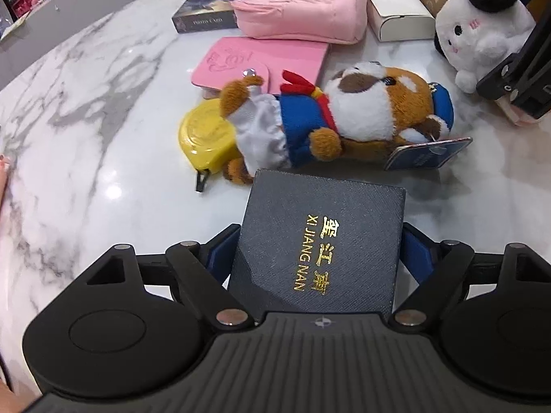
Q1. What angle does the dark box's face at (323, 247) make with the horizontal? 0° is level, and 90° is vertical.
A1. 7°

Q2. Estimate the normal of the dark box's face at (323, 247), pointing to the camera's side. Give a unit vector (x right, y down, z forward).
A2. [-0.19, -0.26, -0.95]

